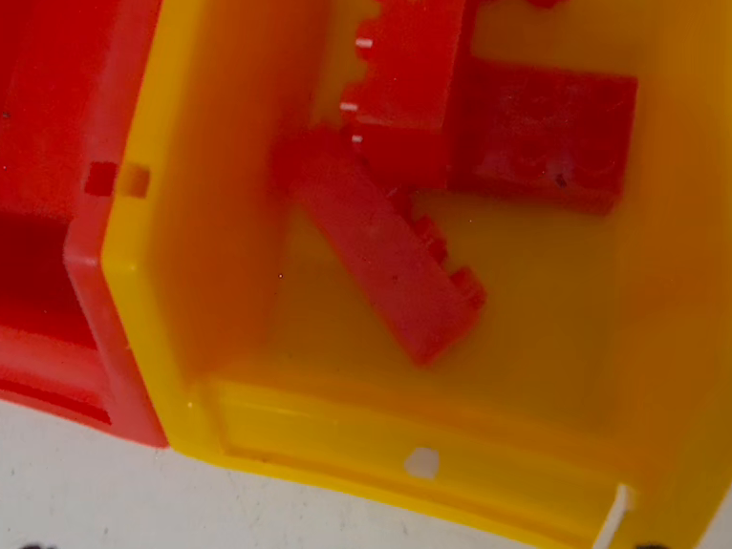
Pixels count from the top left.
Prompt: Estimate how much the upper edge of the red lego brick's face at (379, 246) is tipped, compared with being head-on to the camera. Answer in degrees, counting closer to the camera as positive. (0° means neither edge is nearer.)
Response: -11

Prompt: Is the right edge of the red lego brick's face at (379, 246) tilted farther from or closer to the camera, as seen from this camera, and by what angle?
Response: closer by 6°

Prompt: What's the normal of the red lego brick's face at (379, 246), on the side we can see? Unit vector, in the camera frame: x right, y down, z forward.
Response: (-0.13, -0.15, -0.98)

